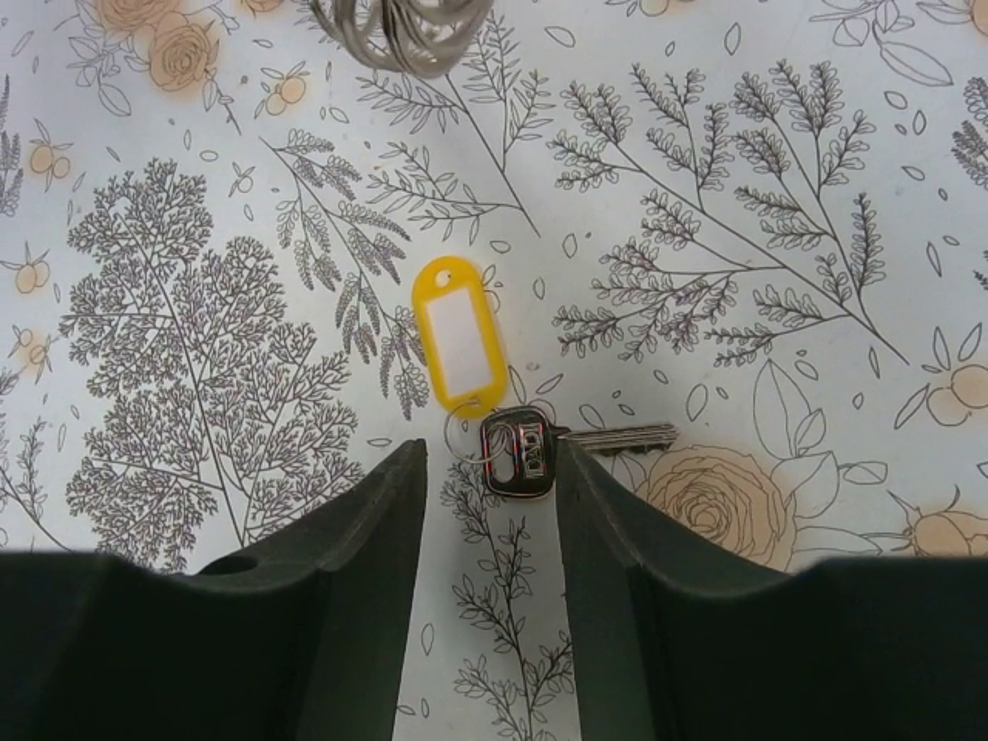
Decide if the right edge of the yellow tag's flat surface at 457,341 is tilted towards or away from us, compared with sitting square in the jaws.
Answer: Towards us.
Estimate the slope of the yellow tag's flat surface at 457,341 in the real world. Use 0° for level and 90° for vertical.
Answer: 2 deg.
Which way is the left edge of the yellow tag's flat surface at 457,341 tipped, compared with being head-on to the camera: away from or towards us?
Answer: Away from us.
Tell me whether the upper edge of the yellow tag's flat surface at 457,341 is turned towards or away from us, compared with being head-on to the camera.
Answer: Away from us.
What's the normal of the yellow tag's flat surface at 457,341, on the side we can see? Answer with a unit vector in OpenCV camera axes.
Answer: (-0.25, -0.15, -0.96)
